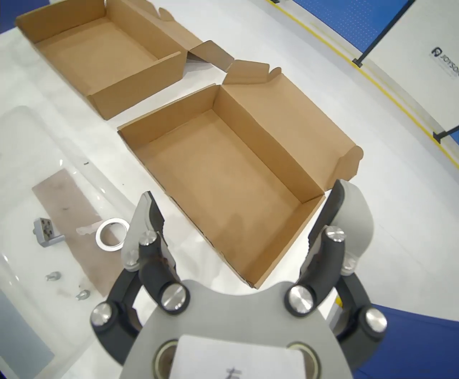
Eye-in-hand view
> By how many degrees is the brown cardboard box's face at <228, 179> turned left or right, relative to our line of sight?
15 degrees right
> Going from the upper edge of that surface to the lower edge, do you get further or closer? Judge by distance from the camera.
closer
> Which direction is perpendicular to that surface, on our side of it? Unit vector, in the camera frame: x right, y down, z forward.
[0.24, -0.30, -0.92]
